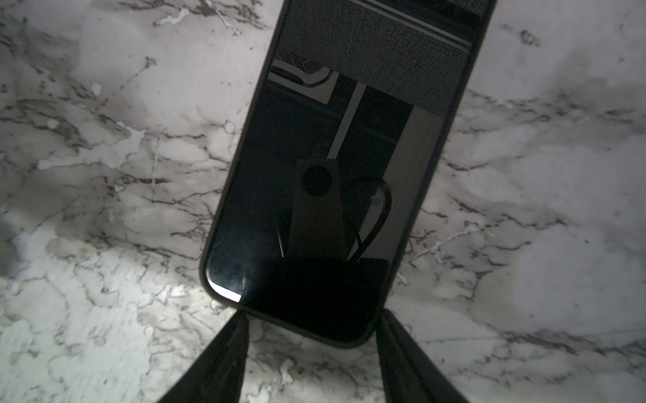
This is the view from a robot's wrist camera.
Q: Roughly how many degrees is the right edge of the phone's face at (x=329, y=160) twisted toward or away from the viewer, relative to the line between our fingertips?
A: 2° toward
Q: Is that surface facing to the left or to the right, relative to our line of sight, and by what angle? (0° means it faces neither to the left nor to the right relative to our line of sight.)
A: 3° right
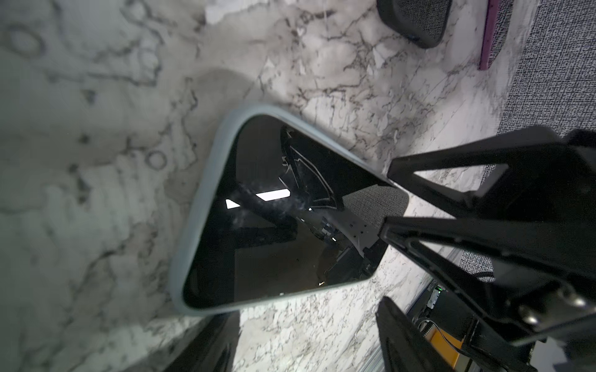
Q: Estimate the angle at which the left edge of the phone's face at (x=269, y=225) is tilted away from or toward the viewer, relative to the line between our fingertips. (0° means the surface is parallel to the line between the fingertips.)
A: 37° toward
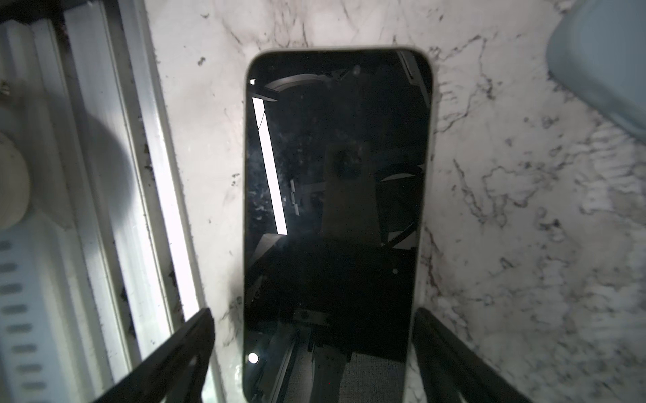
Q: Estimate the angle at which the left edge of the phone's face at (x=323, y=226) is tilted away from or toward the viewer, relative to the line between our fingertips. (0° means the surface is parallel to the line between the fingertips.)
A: 8° away
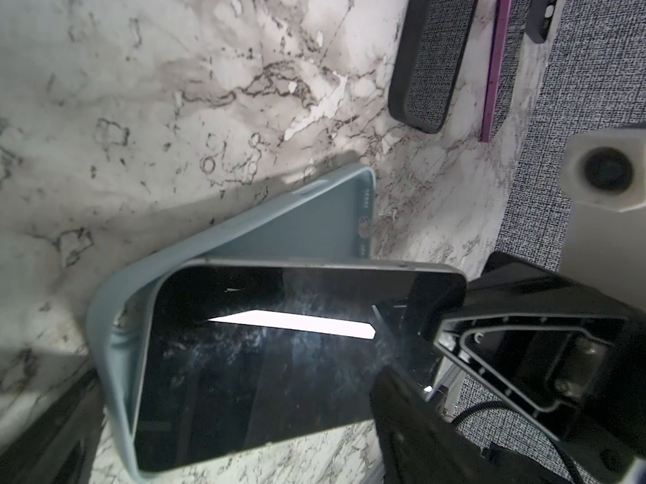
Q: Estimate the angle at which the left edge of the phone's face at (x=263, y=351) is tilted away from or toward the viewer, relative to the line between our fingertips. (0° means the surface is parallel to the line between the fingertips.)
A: 25° toward
